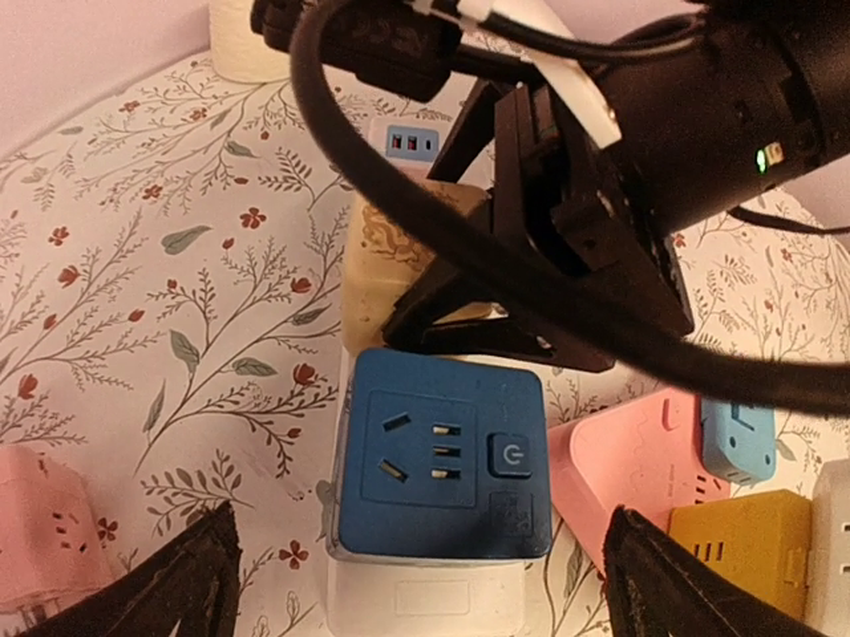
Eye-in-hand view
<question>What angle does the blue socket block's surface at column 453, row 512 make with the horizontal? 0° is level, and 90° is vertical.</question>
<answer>2 degrees.</answer>
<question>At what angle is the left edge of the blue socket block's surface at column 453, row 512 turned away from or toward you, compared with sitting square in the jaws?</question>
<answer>Toward by 11 degrees.</answer>
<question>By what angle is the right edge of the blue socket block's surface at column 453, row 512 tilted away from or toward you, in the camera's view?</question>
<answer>Away by 15 degrees.</answer>
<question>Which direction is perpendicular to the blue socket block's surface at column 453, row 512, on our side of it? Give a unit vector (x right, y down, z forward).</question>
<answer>[0.20, -0.49, -0.85]</answer>
